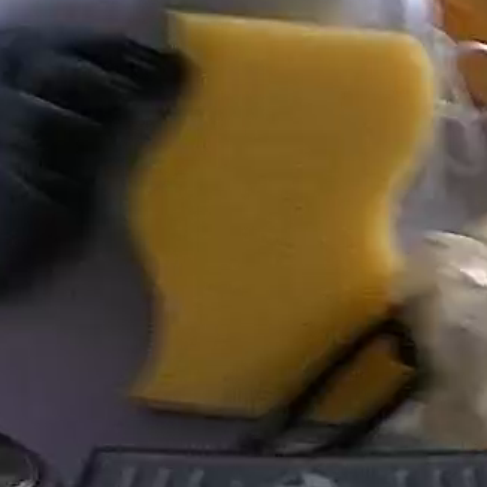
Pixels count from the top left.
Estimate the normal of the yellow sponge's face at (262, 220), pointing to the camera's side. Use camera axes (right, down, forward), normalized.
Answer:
[-0.01, -0.18, -0.98]
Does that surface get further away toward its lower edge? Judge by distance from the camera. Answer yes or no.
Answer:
no
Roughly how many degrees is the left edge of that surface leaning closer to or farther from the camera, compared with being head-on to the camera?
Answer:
closer by 1 deg
